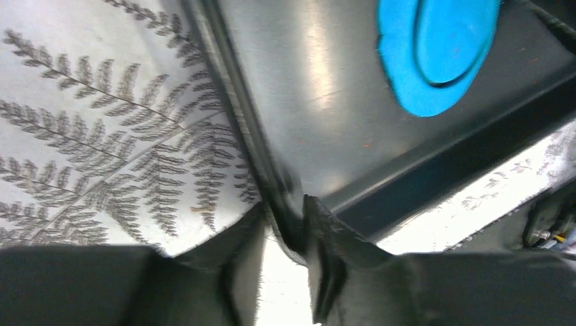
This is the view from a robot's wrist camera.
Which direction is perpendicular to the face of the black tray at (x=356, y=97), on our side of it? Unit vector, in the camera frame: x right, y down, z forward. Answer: x=0.42, y=0.41, z=-0.81
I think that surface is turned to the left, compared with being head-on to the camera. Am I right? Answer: no
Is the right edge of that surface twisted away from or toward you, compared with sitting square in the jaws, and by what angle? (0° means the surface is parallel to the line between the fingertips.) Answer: 25° away
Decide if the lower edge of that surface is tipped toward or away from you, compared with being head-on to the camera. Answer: away
